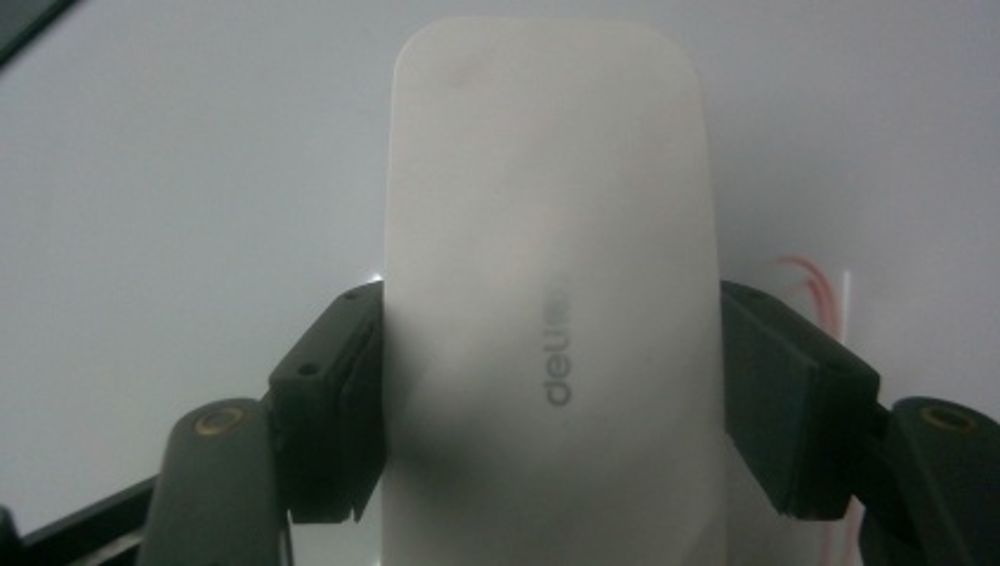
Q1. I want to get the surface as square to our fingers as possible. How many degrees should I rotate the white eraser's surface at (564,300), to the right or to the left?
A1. Turn it 2° left.

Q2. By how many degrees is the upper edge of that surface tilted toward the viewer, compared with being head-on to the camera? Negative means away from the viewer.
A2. -8

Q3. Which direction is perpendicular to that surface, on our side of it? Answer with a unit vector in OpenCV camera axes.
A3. [0.03, -0.17, -0.99]

